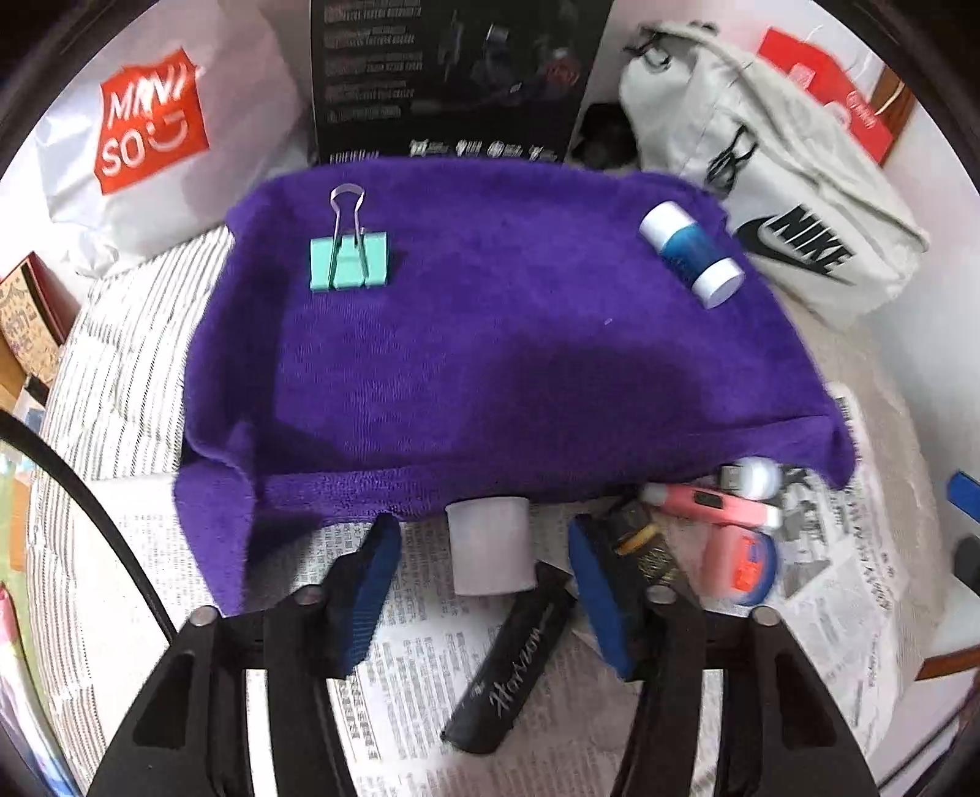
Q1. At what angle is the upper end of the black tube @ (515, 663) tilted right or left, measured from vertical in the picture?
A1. Right by 27°

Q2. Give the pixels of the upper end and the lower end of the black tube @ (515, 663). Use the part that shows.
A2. (559, 568) and (464, 753)

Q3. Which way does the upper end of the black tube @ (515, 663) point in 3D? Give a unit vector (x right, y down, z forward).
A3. x=0.43, y=-0.72, z=0.54

